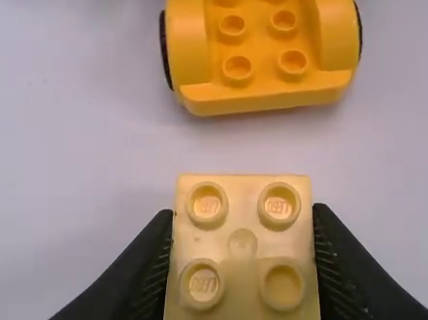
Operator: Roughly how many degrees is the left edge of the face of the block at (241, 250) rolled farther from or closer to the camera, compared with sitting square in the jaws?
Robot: 3 degrees farther from the camera
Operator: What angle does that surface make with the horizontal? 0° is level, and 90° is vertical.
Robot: 3 degrees
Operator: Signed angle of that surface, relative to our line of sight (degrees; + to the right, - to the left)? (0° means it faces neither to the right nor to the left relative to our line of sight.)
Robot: -3
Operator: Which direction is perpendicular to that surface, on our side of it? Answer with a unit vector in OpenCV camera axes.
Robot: (-0.12, -0.33, -0.94)
